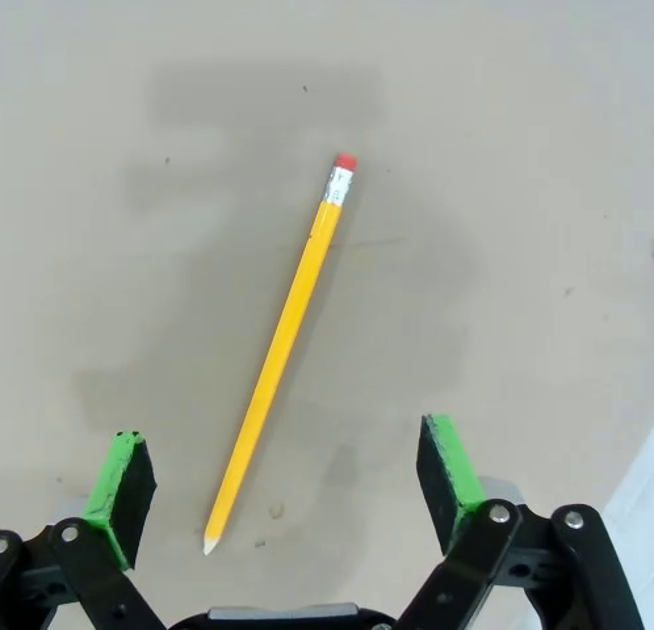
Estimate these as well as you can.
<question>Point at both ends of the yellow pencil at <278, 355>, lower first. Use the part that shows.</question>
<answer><206, 554> and <348, 154></answer>
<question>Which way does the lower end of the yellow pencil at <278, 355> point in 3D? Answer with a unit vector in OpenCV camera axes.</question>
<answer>(-0.34, 0.91, 0.24)</answer>
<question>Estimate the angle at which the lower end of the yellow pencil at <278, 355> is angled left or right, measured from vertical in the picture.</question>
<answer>20 deg left</answer>
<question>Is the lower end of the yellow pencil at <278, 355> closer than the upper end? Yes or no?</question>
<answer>no</answer>
